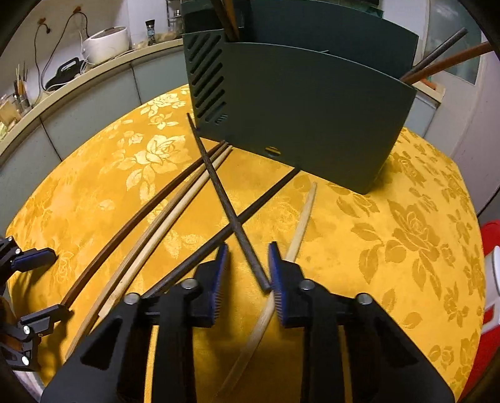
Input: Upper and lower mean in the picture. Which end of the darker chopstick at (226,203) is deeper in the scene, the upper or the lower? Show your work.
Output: Ends: upper (187,113); lower (268,292)
Axis, lower to upper (right, down, forward): x=-0.40, y=-0.71, z=0.57
Result: Upper.
